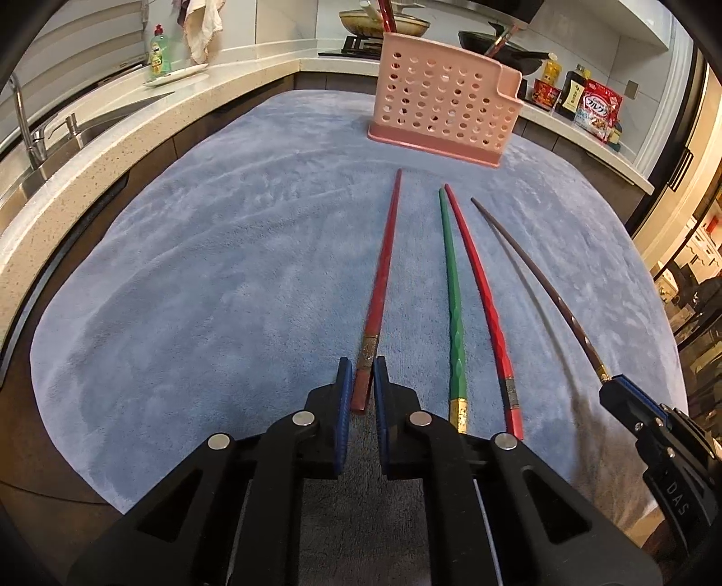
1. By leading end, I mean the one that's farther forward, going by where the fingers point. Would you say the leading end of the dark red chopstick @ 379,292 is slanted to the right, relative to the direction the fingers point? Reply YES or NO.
YES
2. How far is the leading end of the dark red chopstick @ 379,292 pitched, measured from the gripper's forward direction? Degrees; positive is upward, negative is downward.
37
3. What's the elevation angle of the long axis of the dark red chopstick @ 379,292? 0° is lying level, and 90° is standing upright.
1°
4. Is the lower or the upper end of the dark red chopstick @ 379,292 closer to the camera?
Lower
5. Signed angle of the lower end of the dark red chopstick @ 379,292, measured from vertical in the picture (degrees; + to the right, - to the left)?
-10
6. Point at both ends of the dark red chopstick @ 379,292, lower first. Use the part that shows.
356,413 and 399,169
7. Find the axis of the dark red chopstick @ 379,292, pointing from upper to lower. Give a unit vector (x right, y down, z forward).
[-0.18, 0.78, -0.61]
